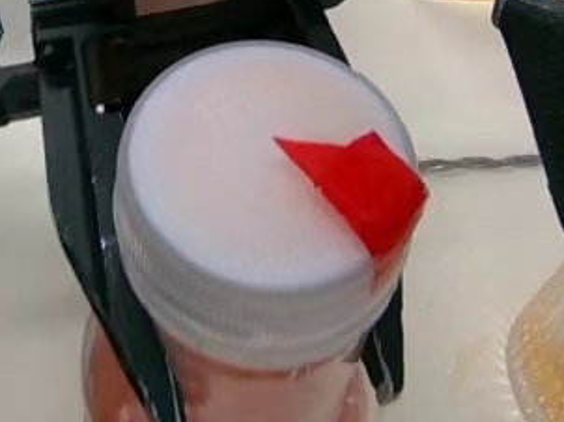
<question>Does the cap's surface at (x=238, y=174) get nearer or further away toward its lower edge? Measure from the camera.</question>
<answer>Nearer</answer>
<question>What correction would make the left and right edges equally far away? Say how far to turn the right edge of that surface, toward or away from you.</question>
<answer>Turn it toward me by 7°</answer>
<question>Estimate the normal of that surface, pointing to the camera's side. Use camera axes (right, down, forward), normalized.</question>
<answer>[0.15, -0.40, -0.90]</answer>
